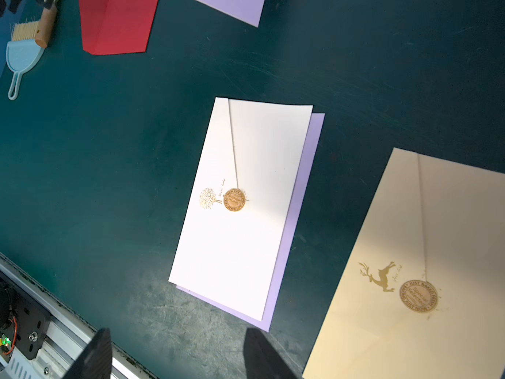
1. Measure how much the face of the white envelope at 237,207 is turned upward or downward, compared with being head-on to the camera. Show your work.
Normal (right, down, forward): (-0.11, -0.21, -0.97)
Result: Up by 9 degrees.
